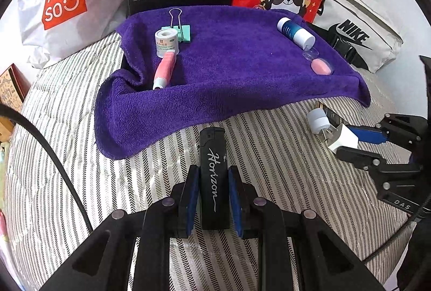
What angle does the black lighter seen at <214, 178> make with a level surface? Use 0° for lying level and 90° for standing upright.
6°.
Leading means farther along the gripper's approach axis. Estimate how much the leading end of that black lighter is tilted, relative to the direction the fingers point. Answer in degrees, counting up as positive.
50
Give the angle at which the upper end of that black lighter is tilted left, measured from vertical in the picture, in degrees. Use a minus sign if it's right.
2
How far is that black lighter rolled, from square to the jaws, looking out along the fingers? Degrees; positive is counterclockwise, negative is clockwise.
3
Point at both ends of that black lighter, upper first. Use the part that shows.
<212, 126> and <216, 230>
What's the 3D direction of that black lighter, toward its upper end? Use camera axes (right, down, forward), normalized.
(-0.04, -0.95, 0.31)
